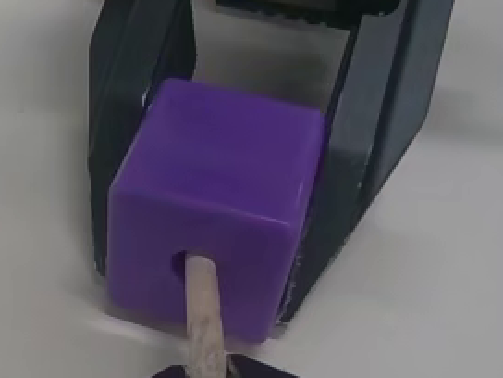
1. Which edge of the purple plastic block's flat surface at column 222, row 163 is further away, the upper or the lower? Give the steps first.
Normal (right, down, forward): x=0.17, y=-0.68, z=-0.71
Result: upper
